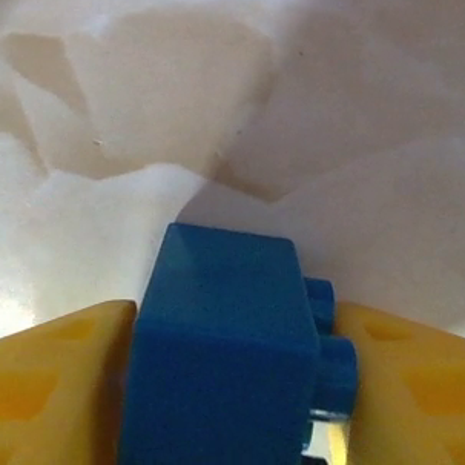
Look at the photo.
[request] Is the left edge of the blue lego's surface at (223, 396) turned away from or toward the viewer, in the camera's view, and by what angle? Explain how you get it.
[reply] Normal (right, down, forward): [-0.02, 0.31, -0.95]
Result: 2 degrees away
